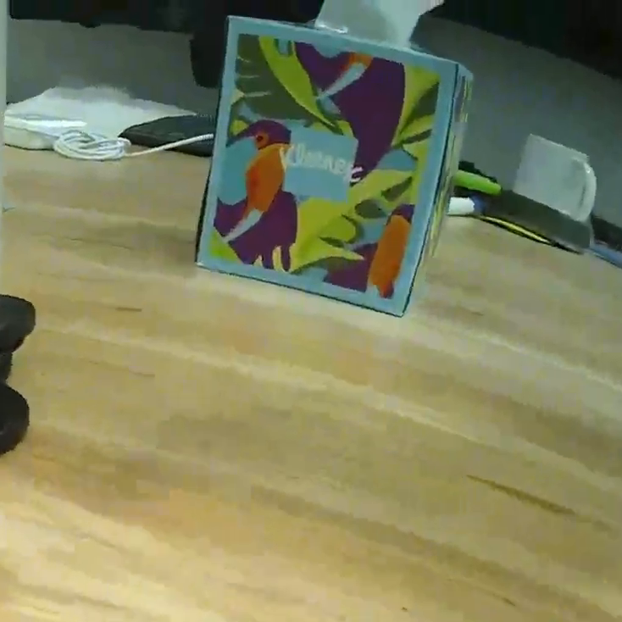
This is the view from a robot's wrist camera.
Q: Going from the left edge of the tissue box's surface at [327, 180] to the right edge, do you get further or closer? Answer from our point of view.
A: Closer.
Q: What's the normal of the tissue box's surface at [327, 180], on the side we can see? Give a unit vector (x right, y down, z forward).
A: [-0.21, 0.19, -0.96]
